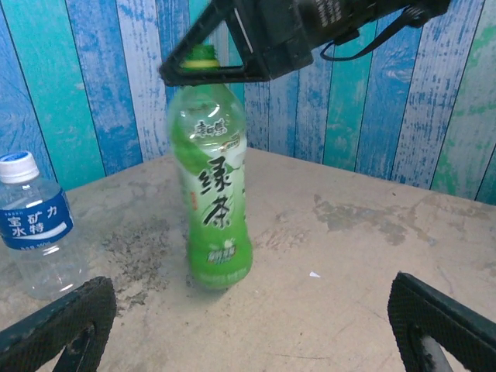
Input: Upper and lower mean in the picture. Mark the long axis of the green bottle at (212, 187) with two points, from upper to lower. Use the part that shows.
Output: (200, 85) and (224, 288)
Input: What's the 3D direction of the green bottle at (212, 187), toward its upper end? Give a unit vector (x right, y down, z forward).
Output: [-0.05, -0.89, -0.45]
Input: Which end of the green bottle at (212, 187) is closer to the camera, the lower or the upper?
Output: Upper.
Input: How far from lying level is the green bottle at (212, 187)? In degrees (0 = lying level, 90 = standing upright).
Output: 86°.
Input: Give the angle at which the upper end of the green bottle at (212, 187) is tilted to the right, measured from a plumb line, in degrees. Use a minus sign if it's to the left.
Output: -4
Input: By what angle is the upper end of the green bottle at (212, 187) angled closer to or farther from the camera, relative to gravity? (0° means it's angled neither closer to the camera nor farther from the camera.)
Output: 0°.
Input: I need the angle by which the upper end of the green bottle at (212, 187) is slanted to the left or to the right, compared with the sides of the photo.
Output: Left by 7°.
